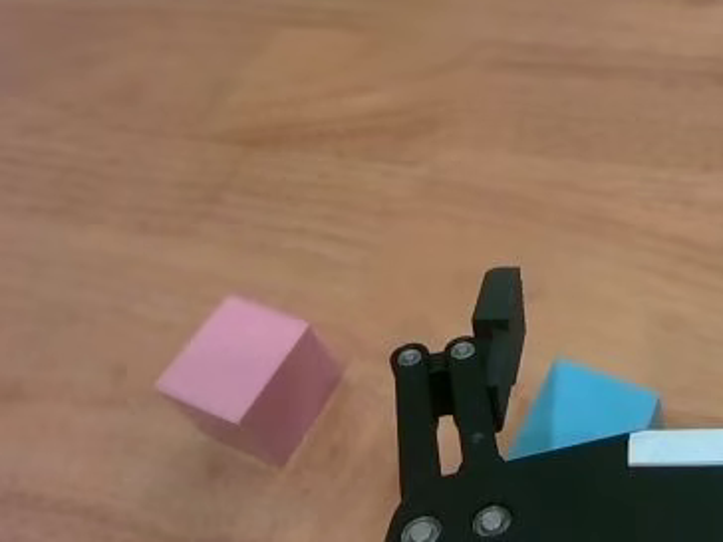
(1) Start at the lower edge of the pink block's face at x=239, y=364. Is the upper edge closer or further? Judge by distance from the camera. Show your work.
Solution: Normal (right, down, forward): [-0.32, -0.56, -0.76]
Result: further
